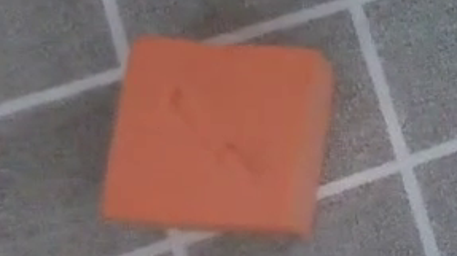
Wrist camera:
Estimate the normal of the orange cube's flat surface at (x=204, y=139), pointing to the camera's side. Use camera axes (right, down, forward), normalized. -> (-0.10, -0.11, -0.99)
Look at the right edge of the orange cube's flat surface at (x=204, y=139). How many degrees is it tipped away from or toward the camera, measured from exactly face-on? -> toward by 6 degrees
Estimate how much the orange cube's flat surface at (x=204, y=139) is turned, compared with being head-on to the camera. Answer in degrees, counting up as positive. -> 6
